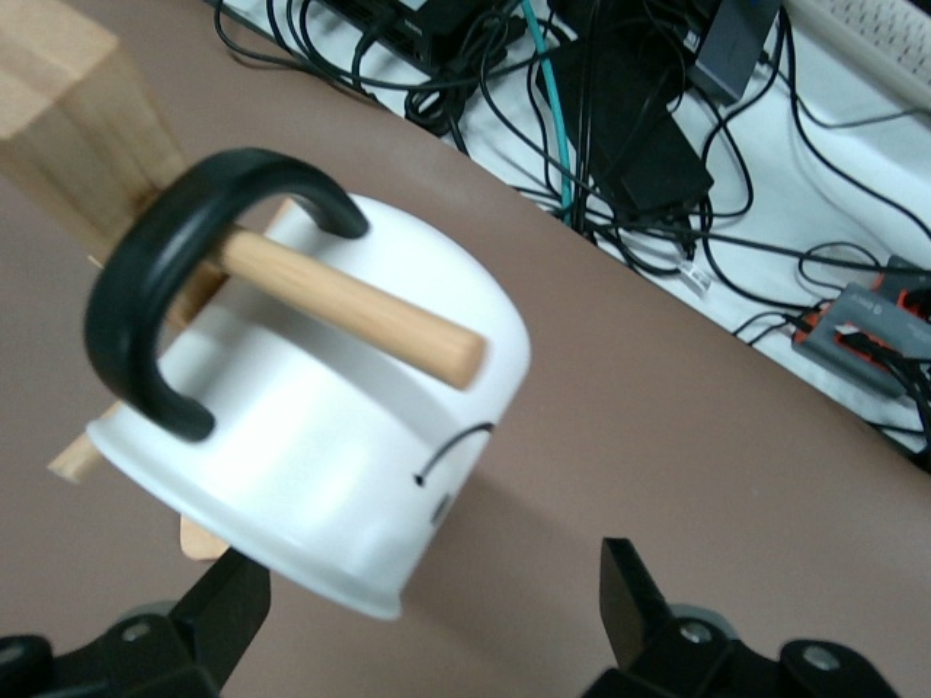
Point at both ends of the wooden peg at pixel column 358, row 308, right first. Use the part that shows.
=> column 481, row 368 and column 223, row 242
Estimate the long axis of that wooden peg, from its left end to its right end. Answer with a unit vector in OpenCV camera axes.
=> x=0.83, y=0.40, z=-0.40
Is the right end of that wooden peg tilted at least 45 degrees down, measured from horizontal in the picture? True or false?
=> False
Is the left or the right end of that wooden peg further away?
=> The left end
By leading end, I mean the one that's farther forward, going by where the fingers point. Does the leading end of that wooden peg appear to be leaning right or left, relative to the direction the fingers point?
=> Left
